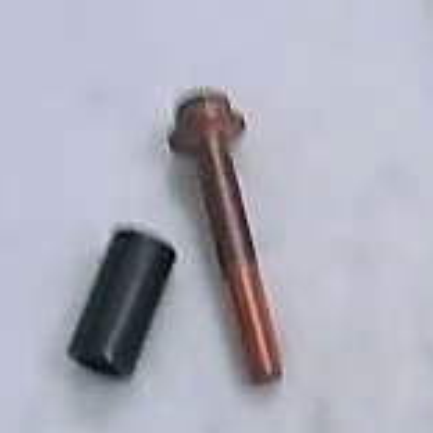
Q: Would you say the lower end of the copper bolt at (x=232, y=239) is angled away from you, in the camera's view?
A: No.
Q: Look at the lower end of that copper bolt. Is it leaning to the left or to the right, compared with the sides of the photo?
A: Right.
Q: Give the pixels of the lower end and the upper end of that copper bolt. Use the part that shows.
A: (x=268, y=381) and (x=195, y=92)
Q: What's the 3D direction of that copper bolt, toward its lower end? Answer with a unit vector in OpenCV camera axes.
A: [0.22, 0.86, -0.46]
